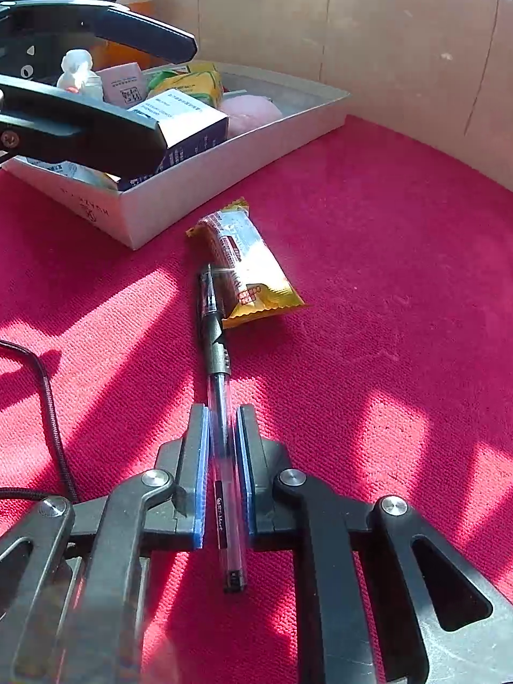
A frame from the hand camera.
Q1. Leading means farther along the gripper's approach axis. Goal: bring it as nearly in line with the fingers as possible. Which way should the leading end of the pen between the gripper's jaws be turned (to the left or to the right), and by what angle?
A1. Turn it to the right by 5 deg

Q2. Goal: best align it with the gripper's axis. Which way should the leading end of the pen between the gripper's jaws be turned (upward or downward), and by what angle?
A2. Turn it downward by 36 deg

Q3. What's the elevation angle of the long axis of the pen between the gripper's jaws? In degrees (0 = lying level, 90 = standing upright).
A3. 5 deg

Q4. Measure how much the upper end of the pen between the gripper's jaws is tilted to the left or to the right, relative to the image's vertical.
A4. To the left by 5 deg

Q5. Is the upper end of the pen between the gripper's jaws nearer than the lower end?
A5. No

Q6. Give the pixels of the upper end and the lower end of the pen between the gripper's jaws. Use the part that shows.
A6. (x=208, y=264) and (x=236, y=591)

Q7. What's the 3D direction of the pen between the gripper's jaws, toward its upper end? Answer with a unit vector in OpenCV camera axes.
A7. [-0.14, -0.78, 0.60]

